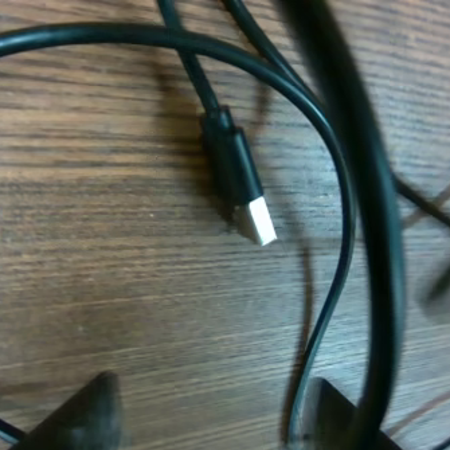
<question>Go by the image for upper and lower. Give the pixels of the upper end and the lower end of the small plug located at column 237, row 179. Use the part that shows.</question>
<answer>column 210, row 110 and column 264, row 245</answer>
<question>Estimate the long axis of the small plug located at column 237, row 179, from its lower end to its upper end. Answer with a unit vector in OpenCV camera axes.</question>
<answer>x=-0.37, y=-0.86, z=-0.35</answer>
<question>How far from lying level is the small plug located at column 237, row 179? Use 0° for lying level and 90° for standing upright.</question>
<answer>4°.</answer>
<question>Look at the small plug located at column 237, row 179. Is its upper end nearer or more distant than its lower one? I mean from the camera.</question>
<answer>Nearer.</answer>
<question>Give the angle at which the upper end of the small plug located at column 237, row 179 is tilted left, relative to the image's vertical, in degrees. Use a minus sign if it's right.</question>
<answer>22</answer>
